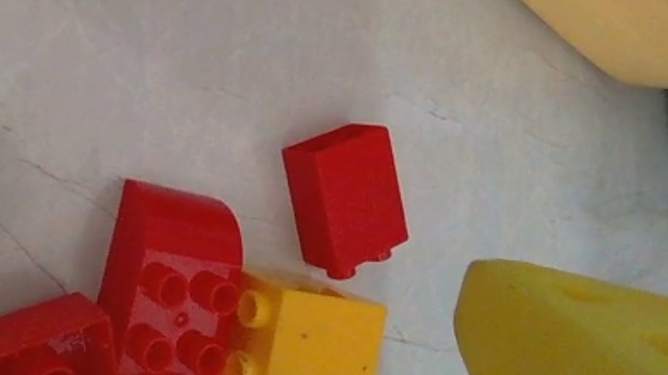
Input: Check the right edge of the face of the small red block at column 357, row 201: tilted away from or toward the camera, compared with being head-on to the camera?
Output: Away from the camera.
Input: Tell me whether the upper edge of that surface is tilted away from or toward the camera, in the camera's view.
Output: Toward the camera.
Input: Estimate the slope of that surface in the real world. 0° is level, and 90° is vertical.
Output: 2 degrees.
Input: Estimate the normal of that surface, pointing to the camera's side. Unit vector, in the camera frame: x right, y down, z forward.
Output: x=0.66, y=0.12, z=-0.74
